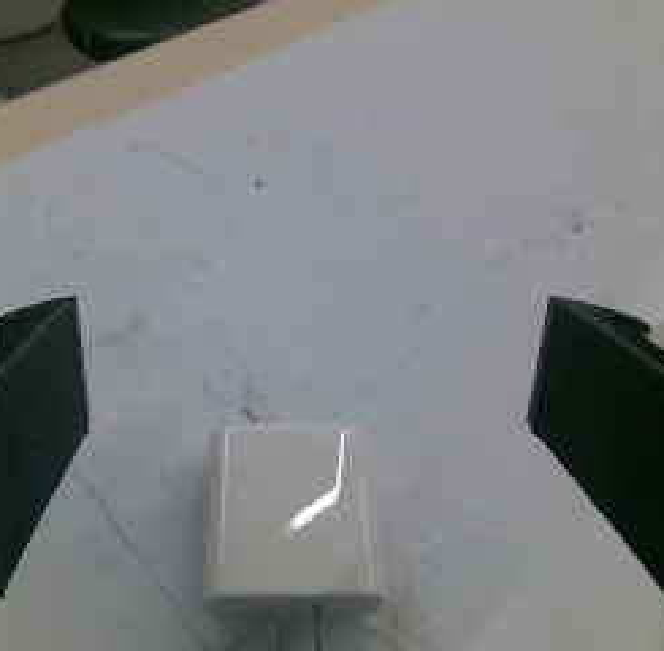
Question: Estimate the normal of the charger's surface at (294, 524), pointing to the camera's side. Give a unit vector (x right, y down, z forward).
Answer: x=0.12, y=-0.60, z=-0.79

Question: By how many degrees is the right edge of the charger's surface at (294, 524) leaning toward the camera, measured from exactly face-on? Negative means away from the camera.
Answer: -4

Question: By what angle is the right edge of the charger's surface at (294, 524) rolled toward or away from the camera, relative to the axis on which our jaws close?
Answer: Away from the camera by 1°

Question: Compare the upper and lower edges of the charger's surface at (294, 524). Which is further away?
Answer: The upper edge

